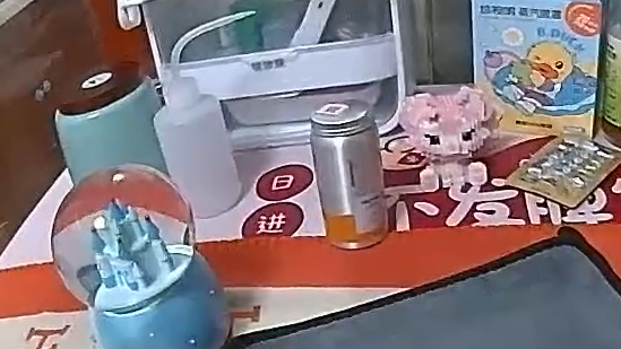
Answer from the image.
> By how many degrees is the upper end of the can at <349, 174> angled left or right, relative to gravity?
0 deg
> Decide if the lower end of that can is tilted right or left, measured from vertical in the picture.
right
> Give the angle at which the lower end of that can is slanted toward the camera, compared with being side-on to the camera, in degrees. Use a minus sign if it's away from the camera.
-24
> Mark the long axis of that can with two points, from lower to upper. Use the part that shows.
<361, 248> and <339, 101>
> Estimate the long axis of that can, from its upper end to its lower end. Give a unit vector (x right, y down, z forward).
x=0.17, y=0.91, z=0.39
